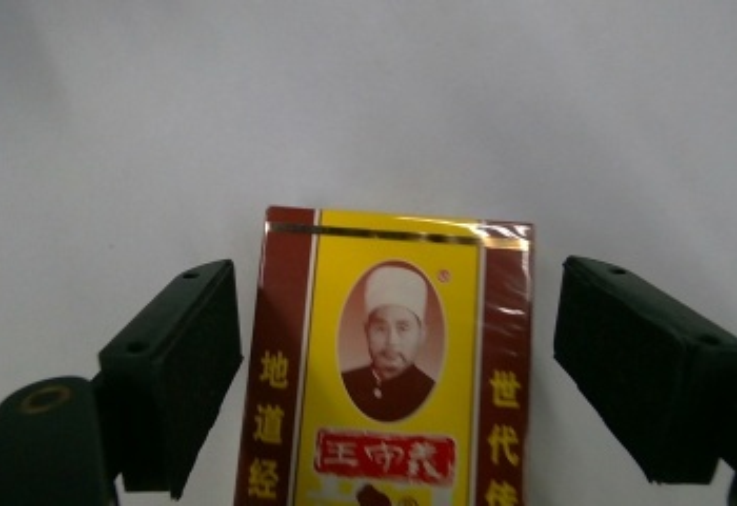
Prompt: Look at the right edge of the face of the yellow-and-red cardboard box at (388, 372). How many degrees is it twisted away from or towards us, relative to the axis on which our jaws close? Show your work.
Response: Normal (right, down, forward): x=-0.03, y=-0.15, z=-0.99
Line between the fingertips: x=1.00, y=0.01, z=0.03
Result: towards by 4°

